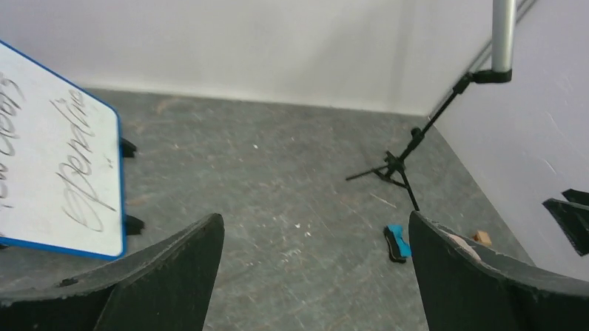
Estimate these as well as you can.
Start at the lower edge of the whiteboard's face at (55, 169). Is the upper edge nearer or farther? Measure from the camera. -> Farther
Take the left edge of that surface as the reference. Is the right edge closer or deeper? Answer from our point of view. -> Deeper
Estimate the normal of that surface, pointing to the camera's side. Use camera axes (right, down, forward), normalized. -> [0.84, -0.49, -0.21]
